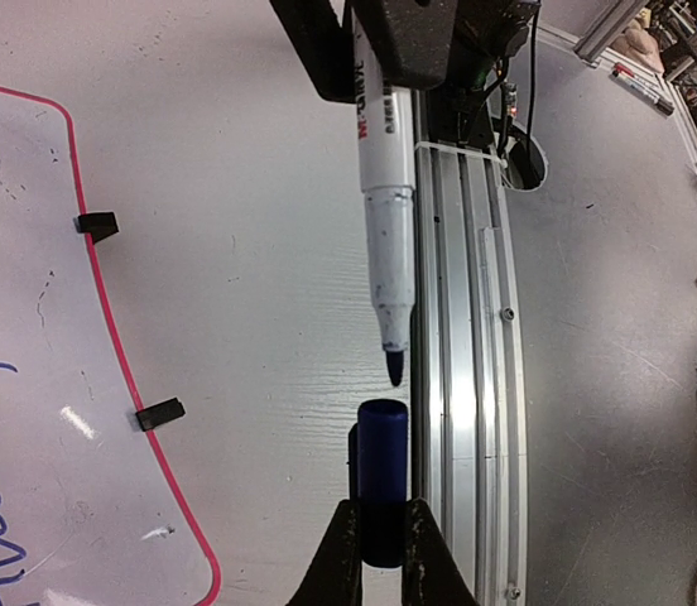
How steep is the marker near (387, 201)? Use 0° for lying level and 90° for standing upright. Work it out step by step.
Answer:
Ends: lower (403, 385); upper (370, 17)
Axis, upper to lower (right, down, forward): [0.10, 0.98, 0.15]
Up: [0.18, -0.30, -0.94]
Result: 25 degrees
